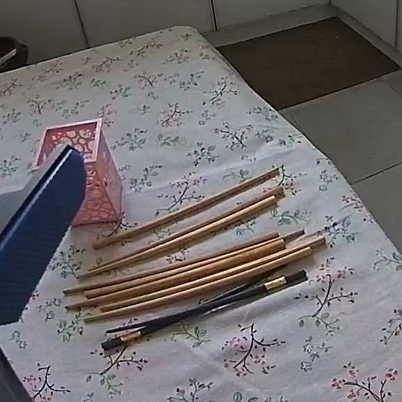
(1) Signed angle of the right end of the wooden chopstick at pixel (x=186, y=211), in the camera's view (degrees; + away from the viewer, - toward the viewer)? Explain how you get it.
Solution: Ends: right (x=278, y=170); left (x=92, y=247)
Axis, left to right (right, down, forward): x=0.91, y=-0.40, z=0.13
Result: 5
